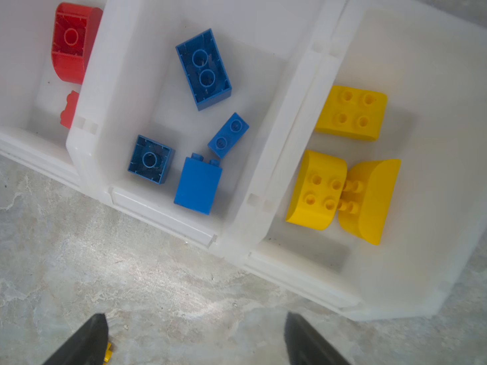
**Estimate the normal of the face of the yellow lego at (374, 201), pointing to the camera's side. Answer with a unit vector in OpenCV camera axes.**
[0.06, 0.04, -1.00]

